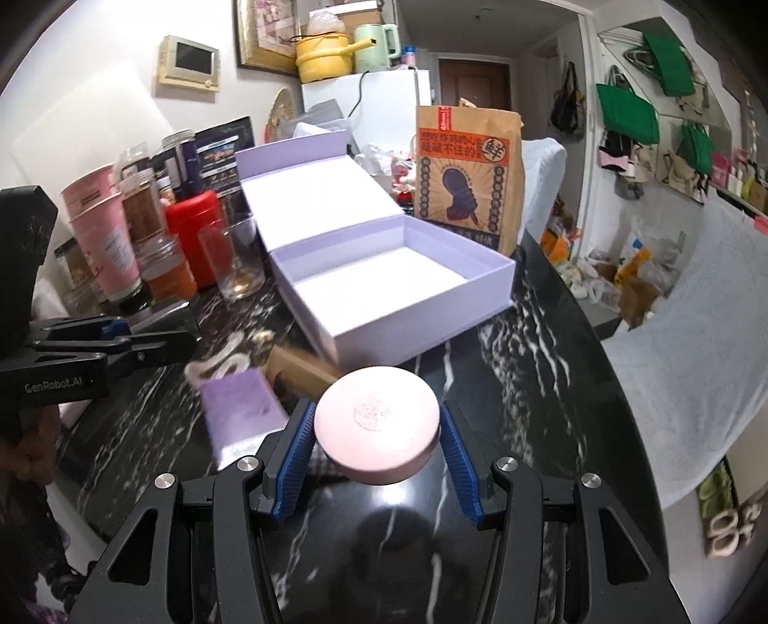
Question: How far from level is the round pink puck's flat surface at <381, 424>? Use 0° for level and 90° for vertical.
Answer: 4 degrees

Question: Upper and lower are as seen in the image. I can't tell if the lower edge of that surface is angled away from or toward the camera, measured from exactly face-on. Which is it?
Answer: toward the camera

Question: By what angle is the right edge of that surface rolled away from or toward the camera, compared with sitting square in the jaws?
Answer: toward the camera by 7 degrees

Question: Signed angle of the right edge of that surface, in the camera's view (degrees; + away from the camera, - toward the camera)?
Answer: -7

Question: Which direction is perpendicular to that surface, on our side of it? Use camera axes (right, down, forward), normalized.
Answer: (-0.11, -0.78, -0.62)

